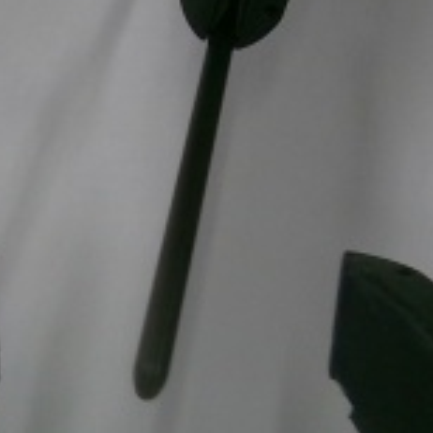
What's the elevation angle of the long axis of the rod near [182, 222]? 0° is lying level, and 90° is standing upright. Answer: 12°
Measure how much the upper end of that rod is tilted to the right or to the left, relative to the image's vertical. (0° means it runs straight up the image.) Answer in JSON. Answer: {"direction": "right", "degrees": 12}
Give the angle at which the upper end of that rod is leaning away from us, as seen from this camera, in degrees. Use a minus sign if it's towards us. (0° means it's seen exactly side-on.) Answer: 35
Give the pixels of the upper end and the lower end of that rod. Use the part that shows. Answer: [221, 38] and [145, 398]
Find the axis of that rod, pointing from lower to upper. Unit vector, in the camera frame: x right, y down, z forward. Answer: (0.14, -0.83, 0.54)
